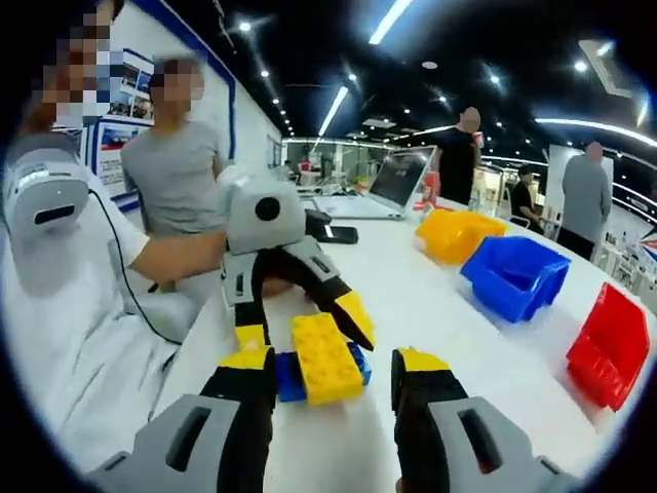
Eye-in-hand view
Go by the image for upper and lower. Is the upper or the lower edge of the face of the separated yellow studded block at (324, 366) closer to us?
lower

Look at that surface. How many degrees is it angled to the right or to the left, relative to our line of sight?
left by 3 degrees

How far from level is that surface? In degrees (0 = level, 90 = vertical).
7 degrees

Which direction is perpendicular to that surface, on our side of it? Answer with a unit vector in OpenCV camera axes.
[-0.03, -0.89, -0.46]

